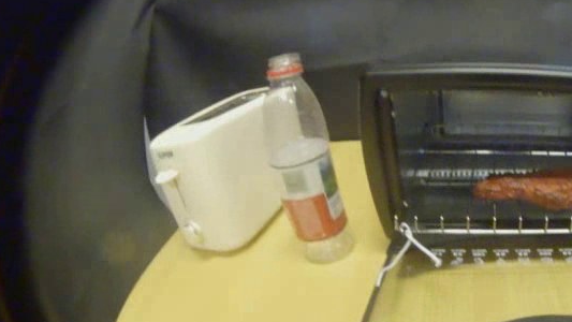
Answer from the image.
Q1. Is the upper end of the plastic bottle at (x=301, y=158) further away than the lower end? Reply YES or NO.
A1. NO

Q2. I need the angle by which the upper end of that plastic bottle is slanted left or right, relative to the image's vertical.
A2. Left by 14°.

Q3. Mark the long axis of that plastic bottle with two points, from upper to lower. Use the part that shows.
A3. (x=285, y=54) and (x=335, y=259)

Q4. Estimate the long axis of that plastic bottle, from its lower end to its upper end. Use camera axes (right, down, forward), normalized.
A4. x=-0.26, y=-0.93, z=-0.27

